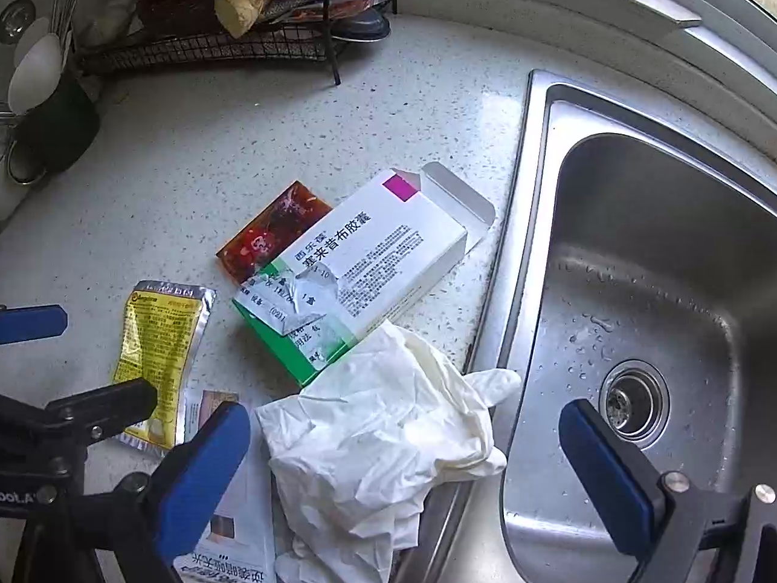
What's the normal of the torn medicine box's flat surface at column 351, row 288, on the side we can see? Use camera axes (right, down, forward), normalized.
(0.06, -0.33, -0.94)

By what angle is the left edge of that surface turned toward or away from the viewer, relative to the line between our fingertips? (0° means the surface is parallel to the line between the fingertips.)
5 deg toward

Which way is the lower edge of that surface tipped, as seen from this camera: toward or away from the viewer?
toward

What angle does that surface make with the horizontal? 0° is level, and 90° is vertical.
5 deg

